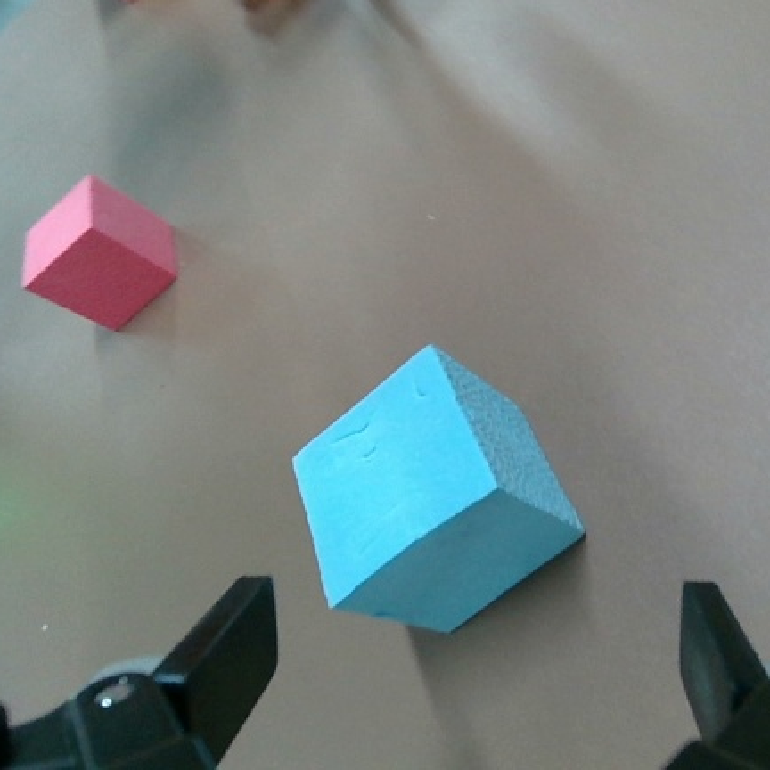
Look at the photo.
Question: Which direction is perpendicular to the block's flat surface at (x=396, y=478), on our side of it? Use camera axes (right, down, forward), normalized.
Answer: (-0.62, -0.39, -0.68)

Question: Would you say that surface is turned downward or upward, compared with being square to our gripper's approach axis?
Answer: Up

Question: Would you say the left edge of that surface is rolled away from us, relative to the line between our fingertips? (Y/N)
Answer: Y

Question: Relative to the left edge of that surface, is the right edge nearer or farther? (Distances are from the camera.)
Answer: Nearer

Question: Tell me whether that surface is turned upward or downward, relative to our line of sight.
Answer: Up

